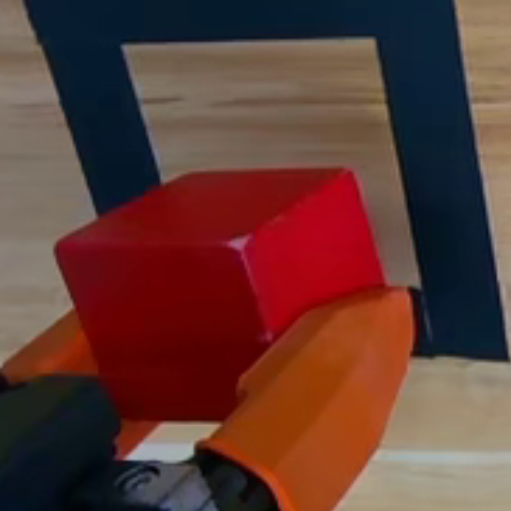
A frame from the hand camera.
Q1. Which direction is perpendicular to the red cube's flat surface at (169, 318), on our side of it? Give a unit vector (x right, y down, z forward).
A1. (-0.51, 0.42, -0.75)

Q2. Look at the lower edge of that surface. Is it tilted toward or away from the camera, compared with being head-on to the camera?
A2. away

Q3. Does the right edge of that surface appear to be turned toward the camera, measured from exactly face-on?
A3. yes

